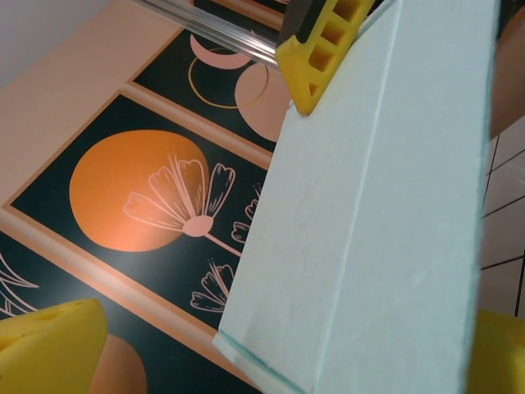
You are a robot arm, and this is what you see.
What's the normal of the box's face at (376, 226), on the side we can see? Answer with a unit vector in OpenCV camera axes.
(-0.89, -0.37, -0.26)

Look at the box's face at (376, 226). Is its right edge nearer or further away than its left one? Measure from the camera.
Nearer

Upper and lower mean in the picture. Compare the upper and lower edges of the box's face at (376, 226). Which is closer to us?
The lower edge

